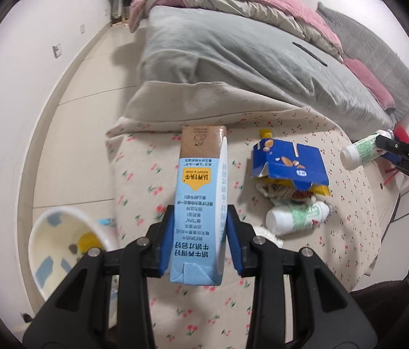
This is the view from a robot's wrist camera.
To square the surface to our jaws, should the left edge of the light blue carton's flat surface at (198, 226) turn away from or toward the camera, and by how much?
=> turn it toward the camera by 5°
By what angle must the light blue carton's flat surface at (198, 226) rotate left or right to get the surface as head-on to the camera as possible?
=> turn it right by 5°
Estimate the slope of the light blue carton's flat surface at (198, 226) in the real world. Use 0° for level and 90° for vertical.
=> 15°
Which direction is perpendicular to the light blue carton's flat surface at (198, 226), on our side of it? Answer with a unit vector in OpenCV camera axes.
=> x=-0.06, y=-0.31, z=-0.95
